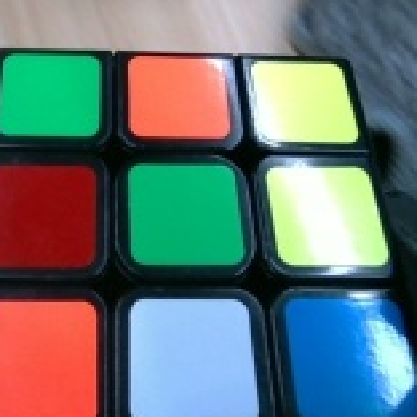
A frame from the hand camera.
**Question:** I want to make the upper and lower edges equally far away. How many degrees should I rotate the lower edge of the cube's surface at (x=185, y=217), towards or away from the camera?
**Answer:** Turn it away from the camera by 27°

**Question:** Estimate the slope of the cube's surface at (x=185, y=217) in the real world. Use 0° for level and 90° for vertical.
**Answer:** 2°

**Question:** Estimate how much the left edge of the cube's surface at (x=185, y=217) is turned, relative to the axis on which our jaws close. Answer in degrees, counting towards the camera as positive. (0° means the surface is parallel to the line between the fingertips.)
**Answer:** 1

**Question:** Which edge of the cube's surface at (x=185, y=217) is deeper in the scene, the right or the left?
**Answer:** The right edge

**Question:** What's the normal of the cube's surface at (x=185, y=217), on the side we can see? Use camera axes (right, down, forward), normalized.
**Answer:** (0.16, -0.47, -0.87)

